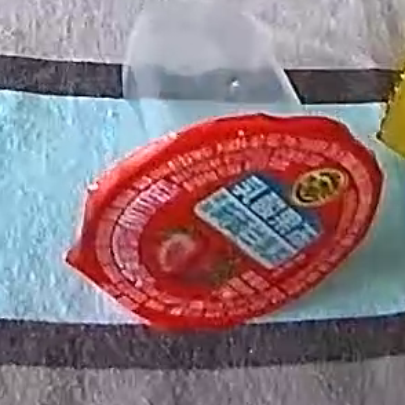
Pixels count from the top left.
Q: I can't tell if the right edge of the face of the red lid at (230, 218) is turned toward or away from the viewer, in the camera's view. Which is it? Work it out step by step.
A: Normal (right, down, forward): (0.22, 0.73, -0.65)
Result: Away
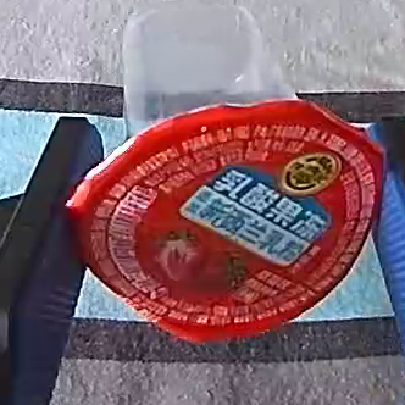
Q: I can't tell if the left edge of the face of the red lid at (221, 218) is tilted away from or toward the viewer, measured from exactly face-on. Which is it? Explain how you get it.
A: Normal (right, down, forward): (0.14, 0.63, -0.76)
Result: Toward
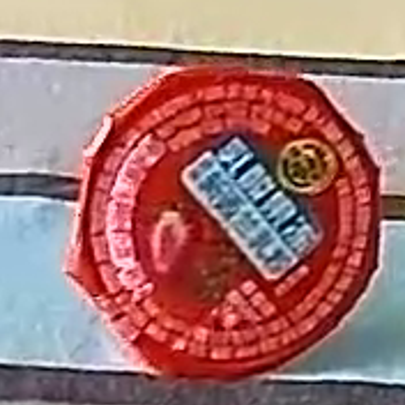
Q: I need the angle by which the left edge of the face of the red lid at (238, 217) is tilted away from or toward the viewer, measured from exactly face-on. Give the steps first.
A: Normal (right, down, forward): (0.07, 0.24, -0.97)
Result: Toward by 5°
